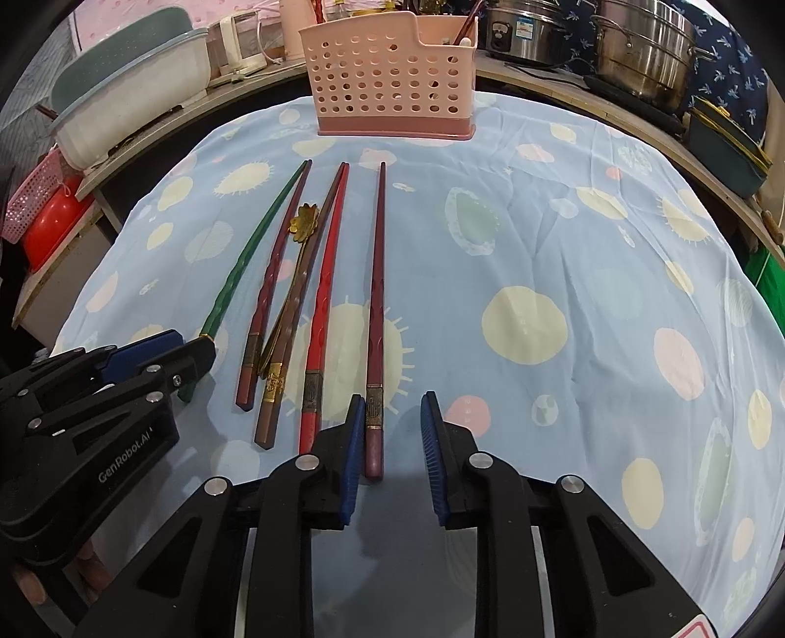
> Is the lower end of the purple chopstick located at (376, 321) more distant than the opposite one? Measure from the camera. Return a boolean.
False
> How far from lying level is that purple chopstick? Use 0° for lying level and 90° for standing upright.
1°.
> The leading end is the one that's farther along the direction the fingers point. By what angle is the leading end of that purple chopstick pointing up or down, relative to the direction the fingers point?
42° up.
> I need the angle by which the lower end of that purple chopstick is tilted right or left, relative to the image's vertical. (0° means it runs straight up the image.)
2° left.
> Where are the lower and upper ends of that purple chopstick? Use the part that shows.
(373, 481) and (382, 162)
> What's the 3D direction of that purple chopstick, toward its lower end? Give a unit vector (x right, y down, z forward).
x=0.01, y=0.82, z=-0.57
